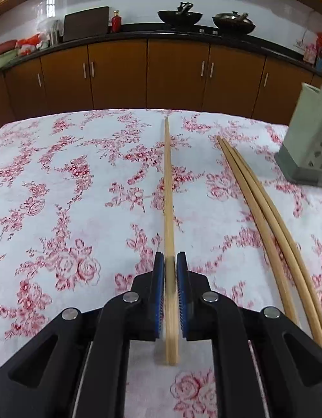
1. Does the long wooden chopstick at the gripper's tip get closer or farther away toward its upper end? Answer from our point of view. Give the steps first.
Ends: upper <166, 117>; lower <172, 364>
Axis, lower to upper (right, down, forward): (0.01, -0.78, 0.63)
Result: farther away
